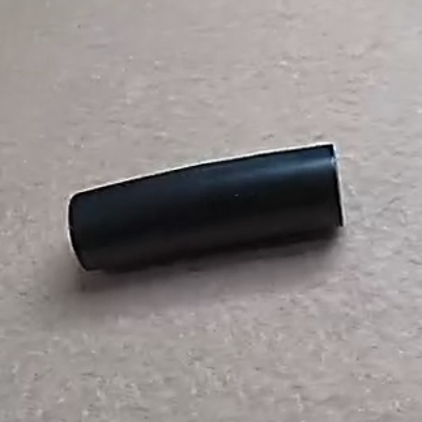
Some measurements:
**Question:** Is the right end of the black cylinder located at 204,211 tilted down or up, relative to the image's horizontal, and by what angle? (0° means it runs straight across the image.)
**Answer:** up by 11 degrees

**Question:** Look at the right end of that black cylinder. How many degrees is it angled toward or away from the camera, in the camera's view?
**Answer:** toward the camera by 10 degrees

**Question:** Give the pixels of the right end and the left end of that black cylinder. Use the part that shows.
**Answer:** 339,189 and 71,241

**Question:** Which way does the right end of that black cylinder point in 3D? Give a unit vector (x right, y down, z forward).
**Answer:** x=0.97, y=-0.17, z=-0.15

